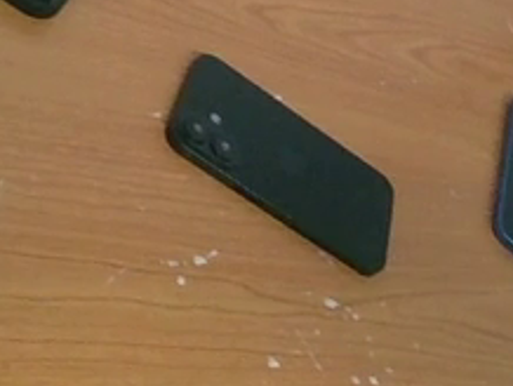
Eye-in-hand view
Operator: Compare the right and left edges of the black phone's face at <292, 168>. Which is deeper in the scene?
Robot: the right edge
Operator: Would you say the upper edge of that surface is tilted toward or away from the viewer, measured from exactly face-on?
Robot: away from the viewer
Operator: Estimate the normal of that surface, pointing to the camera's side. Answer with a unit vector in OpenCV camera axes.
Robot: (0.59, -0.42, -0.69)
